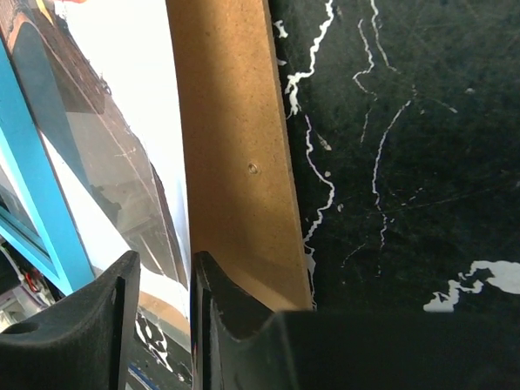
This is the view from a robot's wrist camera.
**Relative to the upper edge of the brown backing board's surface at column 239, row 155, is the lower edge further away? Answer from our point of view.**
yes

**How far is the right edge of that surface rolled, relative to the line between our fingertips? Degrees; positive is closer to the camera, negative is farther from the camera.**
45

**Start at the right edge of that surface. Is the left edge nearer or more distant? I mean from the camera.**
more distant

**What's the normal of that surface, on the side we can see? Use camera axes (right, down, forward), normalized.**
[-0.57, 0.45, -0.69]

